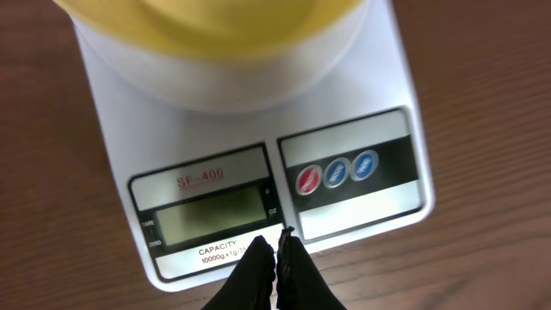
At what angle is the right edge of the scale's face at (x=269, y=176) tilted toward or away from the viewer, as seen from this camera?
3 degrees away from the viewer
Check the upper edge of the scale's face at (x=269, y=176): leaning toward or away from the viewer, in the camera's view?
toward the viewer
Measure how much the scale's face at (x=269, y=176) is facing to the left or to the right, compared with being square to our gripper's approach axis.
5 degrees to the right
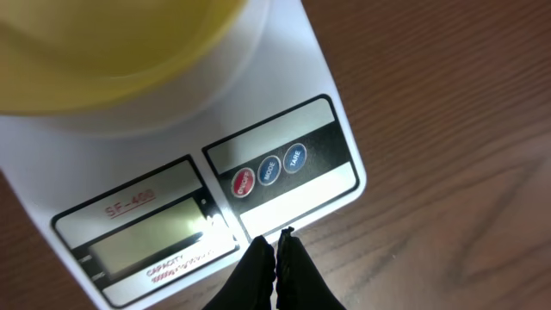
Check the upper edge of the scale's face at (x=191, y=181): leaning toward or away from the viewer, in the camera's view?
toward the viewer
